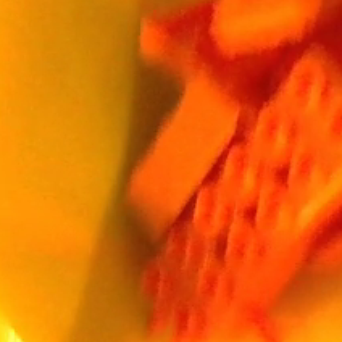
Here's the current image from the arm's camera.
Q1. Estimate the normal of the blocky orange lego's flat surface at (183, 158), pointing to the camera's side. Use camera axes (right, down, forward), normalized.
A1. (-0.71, 0.02, -0.71)

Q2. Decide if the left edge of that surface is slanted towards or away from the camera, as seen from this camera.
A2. Away.

